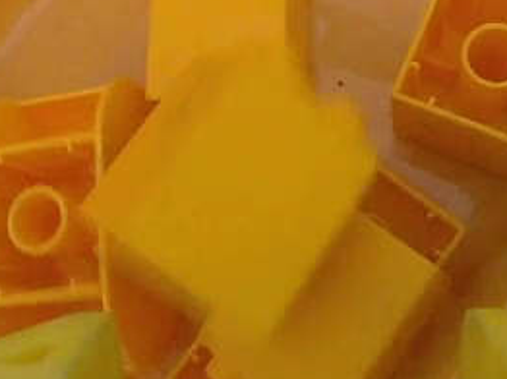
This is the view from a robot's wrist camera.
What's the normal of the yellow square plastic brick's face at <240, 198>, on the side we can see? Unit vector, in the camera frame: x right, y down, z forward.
x=-0.07, y=-0.08, z=-0.99
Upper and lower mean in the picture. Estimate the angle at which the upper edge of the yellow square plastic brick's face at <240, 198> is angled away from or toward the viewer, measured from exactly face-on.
4° away from the viewer
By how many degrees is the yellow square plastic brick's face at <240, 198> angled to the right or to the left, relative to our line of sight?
5° to the left
